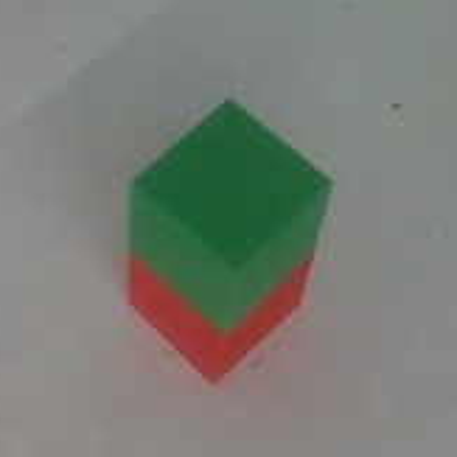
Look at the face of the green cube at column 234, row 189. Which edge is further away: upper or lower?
The upper edge

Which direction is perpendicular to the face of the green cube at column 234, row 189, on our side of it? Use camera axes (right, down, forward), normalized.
[0.06, -0.37, -0.93]

